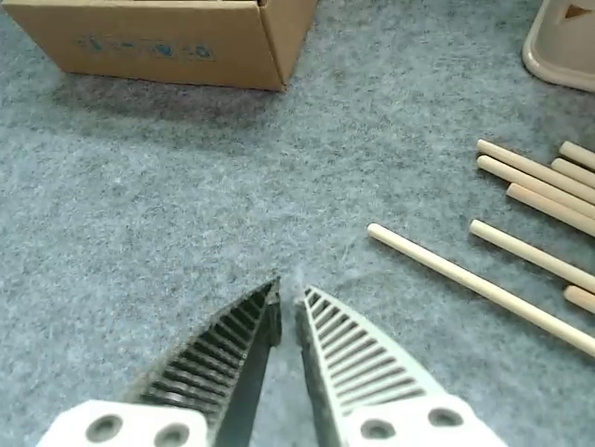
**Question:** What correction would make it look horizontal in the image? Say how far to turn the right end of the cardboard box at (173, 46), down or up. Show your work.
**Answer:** Ends: right (314, 52); left (7, 41)
Result: Turn it up by 2°.

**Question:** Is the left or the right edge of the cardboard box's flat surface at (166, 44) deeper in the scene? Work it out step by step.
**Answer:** Normal (right, down, forward): [-0.25, 0.89, -0.39]
Result: The left edge.

